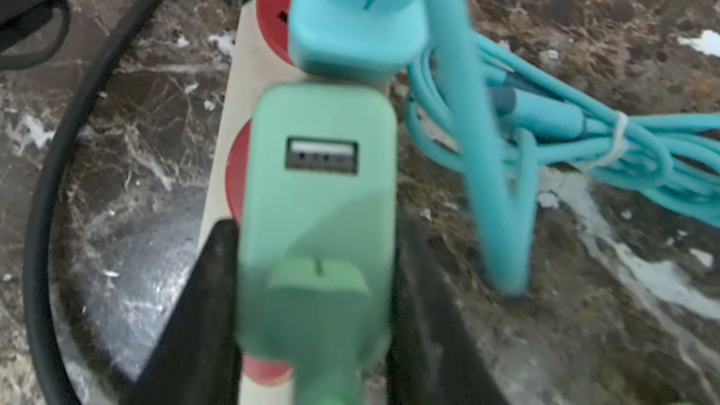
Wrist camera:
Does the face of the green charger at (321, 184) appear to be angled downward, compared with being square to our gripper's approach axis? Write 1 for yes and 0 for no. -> 0
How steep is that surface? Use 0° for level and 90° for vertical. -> 8 deg
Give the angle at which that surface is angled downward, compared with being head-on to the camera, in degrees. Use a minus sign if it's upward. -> 5
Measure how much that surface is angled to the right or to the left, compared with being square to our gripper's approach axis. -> right by 1 deg
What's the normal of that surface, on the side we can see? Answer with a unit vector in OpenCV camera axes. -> [0.09, 0.12, -0.99]
